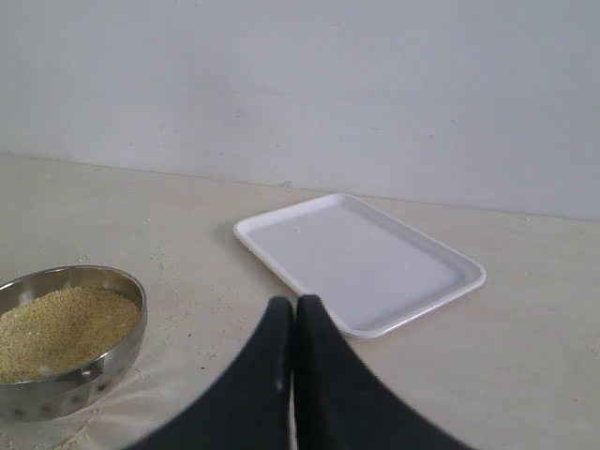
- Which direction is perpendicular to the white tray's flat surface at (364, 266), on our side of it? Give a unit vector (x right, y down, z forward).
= x=0.00, y=-0.88, z=-0.47
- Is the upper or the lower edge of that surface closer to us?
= The lower edge.
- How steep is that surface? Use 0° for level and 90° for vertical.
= 0 degrees.
